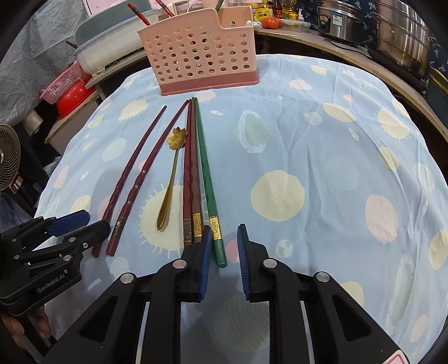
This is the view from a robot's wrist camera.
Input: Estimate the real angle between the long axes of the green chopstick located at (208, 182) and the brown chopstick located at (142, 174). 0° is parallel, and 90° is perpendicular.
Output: 22 degrees.
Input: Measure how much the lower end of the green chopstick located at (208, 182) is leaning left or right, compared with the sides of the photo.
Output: 9 degrees right.
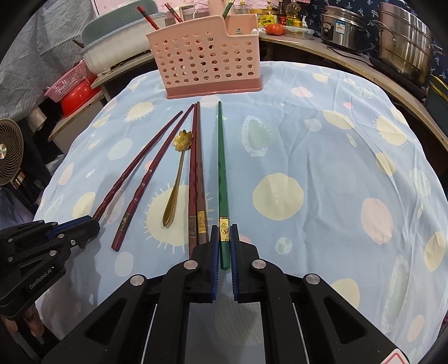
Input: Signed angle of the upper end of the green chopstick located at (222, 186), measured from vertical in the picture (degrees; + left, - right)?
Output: 2
